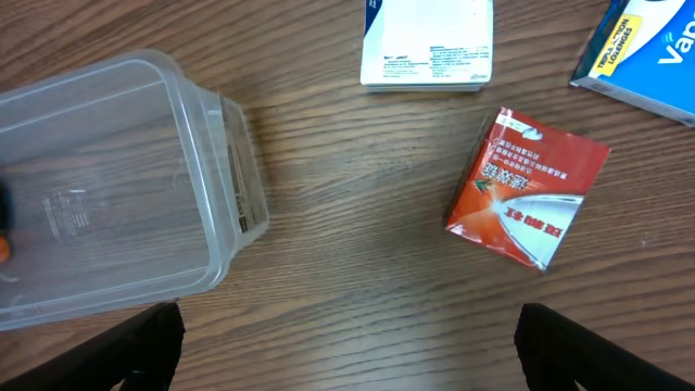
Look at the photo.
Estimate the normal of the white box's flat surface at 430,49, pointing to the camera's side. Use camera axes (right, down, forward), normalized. [-0.19, 0.12, -0.97]
